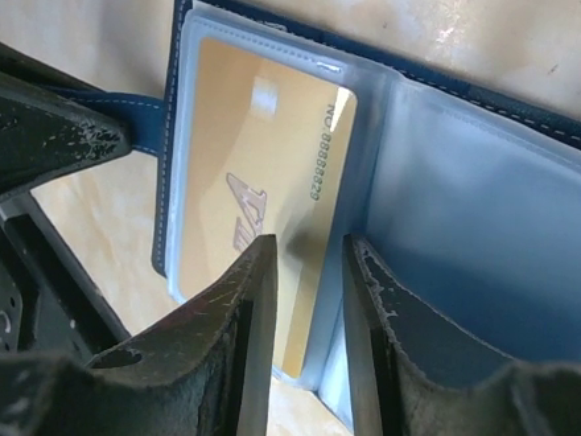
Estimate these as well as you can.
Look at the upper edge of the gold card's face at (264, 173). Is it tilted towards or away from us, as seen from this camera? towards us
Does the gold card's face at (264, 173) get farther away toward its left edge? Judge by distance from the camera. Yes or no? yes
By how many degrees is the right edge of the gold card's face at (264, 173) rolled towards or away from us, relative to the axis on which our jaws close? towards us by 41°
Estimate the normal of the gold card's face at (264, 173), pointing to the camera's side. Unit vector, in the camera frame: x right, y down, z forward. [-0.69, 0.24, -0.68]
